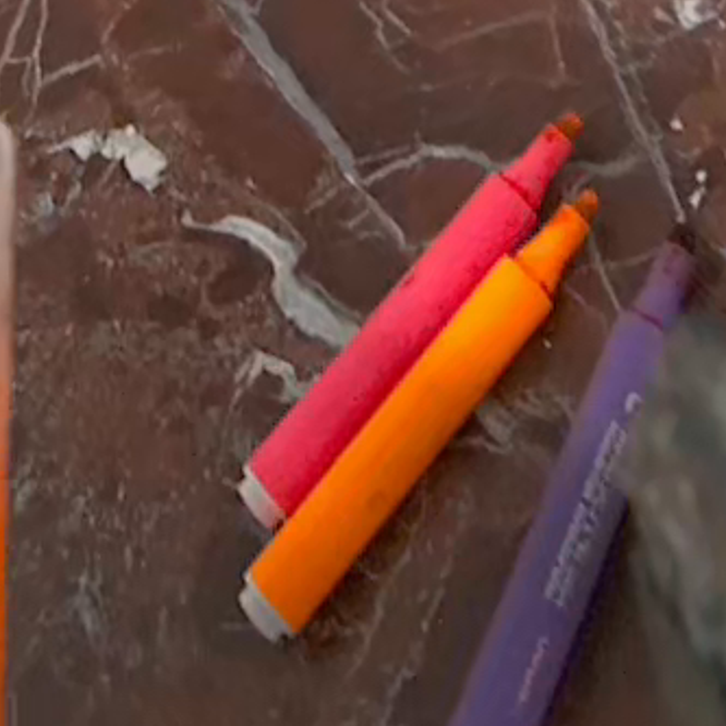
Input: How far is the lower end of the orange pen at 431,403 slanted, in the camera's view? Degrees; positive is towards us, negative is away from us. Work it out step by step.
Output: Ends: lower 255,626; upper 595,194
Axis, upper to lower (right, down, forward): x=-0.69, y=0.72, z=-0.05
Result: 4
